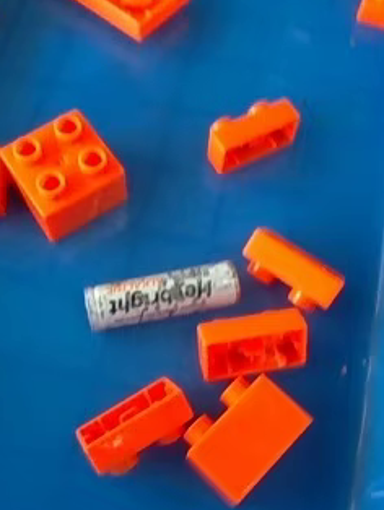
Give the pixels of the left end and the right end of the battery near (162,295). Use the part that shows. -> (86,309) and (238,282)
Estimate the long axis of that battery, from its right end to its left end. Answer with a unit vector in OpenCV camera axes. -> [-0.98, 0.17, -0.10]
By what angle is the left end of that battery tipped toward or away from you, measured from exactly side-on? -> Toward by 3 degrees.
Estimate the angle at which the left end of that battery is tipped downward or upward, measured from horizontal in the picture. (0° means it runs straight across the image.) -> Down by 10 degrees.
